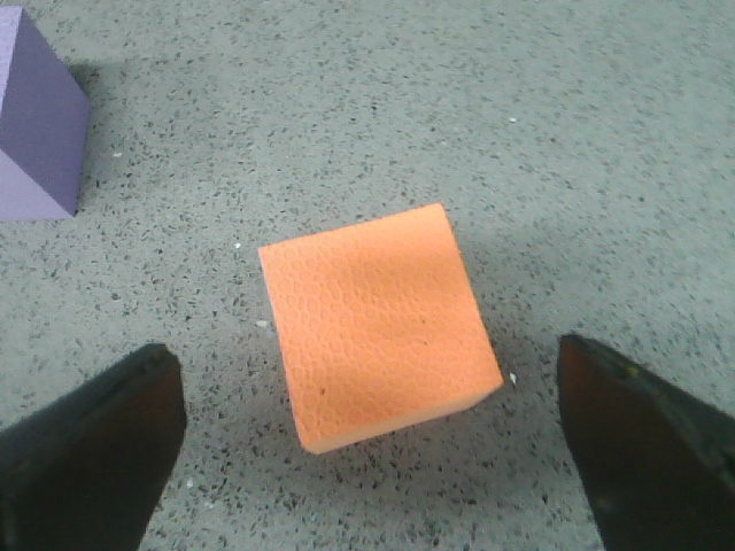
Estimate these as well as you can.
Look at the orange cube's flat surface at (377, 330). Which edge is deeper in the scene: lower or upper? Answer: Upper.
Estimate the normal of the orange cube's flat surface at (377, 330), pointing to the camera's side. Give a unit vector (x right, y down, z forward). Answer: [0.03, -0.32, -0.95]
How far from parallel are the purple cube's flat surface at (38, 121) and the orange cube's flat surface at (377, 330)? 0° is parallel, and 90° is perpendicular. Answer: 88 degrees.
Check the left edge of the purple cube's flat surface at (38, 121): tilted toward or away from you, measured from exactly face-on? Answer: Toward.
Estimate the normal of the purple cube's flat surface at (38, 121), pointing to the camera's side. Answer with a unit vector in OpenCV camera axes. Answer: [1.00, -0.04, 0.08]
